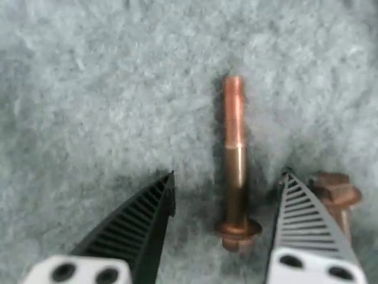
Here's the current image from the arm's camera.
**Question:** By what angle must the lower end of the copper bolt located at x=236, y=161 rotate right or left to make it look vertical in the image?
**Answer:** Turn it left by 1°

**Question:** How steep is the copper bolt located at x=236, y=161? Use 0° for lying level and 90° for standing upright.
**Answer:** 3°

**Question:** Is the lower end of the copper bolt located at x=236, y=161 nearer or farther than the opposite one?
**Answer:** Farther

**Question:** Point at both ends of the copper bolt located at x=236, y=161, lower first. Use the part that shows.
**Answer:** x=238, y=251 and x=234, y=76

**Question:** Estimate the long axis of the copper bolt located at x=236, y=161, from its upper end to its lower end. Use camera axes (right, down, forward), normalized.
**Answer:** [0.05, 0.99, 0.13]

